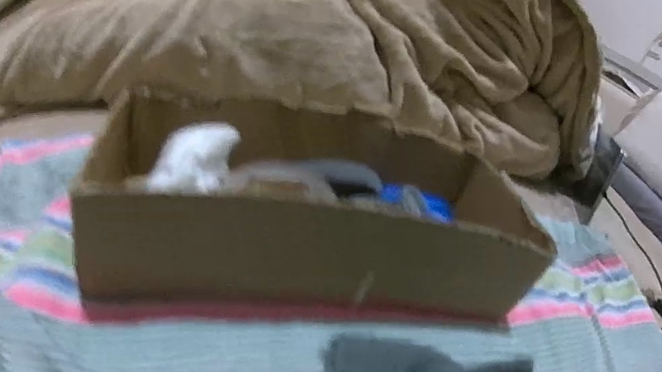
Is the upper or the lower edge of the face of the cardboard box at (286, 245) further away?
lower
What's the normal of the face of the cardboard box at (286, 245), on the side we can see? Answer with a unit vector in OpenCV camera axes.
(0.16, 0.59, -0.79)
